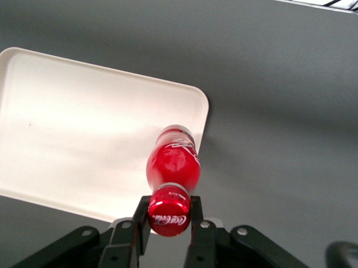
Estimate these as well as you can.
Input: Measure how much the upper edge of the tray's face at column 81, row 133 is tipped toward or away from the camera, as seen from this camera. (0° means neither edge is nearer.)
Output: toward by 4°
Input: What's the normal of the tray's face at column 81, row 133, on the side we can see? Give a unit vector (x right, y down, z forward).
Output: (-0.05, 0.06, -1.00)
